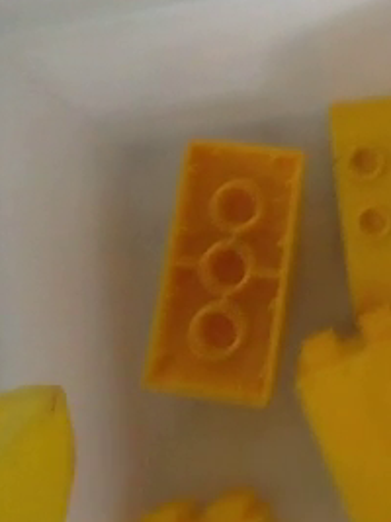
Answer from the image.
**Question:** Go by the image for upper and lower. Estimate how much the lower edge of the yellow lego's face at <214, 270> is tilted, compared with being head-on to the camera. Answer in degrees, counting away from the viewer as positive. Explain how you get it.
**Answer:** Normal (right, down, forward): x=-0.17, y=-0.10, z=-0.98
Result: -5

